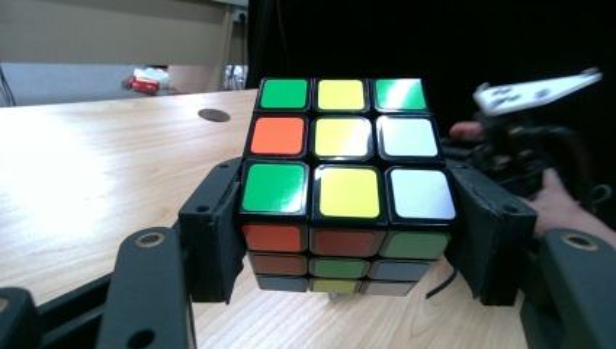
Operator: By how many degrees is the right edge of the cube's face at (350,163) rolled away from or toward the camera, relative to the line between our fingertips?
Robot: 1 deg toward
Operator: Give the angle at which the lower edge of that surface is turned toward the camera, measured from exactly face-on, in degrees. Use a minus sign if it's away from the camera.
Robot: 35
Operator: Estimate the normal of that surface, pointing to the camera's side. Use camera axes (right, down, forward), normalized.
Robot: [-0.02, -0.55, -0.84]
